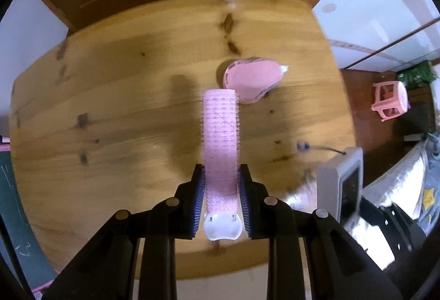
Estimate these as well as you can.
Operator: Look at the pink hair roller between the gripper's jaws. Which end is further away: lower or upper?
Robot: lower
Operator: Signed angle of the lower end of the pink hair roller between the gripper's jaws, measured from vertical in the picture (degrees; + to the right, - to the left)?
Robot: 2
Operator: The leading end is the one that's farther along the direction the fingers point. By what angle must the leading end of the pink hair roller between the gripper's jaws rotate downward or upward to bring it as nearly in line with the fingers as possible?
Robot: turn it 71 degrees down
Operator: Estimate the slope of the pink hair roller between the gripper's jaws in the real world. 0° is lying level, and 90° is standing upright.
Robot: 0 degrees
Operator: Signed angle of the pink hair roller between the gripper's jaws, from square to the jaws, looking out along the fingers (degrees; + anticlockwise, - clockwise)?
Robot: 2
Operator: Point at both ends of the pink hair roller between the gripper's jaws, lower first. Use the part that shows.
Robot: (223, 241) and (219, 89)
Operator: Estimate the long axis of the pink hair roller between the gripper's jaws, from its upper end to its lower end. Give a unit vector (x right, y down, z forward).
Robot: [0.03, 1.00, 0.07]
